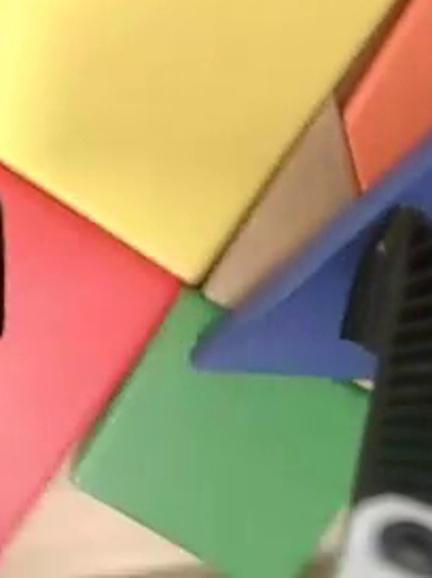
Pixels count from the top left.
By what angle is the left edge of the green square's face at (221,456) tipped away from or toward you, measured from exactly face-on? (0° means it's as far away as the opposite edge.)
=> 1° away
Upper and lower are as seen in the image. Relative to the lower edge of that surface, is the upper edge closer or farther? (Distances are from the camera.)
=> closer
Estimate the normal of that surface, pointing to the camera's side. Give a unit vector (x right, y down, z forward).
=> (-0.01, 0.32, -0.95)
